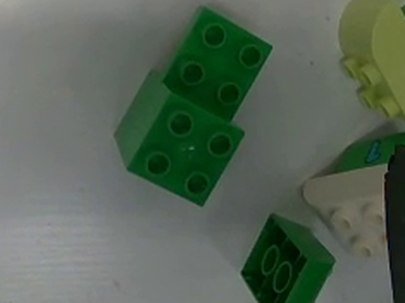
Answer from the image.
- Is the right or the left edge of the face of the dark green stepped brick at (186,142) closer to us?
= left
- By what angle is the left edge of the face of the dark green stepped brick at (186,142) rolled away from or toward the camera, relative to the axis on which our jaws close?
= 12 deg toward
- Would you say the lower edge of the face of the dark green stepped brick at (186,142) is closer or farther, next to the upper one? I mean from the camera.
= farther
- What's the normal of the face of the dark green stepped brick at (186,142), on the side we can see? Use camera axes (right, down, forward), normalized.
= x=0.21, y=0.25, z=-0.94
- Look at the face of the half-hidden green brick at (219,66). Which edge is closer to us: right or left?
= left
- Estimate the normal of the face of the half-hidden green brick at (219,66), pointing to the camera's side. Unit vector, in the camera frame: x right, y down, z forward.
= x=0.26, y=0.18, z=-0.95
